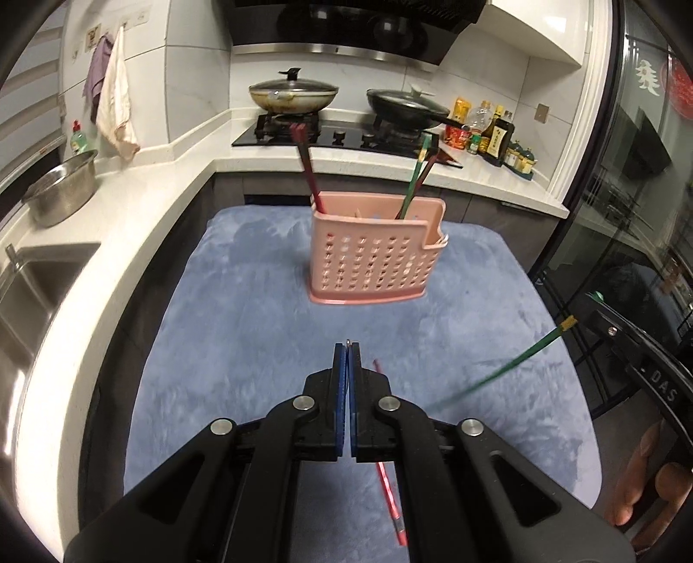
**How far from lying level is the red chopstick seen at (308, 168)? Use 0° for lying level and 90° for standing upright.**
71°

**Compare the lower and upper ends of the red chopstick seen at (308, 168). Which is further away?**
Lower

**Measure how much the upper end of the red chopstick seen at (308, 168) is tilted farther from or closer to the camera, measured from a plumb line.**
11° closer

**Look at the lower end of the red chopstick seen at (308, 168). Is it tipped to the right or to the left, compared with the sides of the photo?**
Right

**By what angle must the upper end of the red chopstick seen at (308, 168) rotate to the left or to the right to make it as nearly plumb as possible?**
Turn it 16° right

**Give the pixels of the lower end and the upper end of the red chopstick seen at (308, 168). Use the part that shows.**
(321, 214) and (296, 122)

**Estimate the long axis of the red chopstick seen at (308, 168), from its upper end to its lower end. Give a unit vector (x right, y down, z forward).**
x=0.13, y=0.53, z=0.84

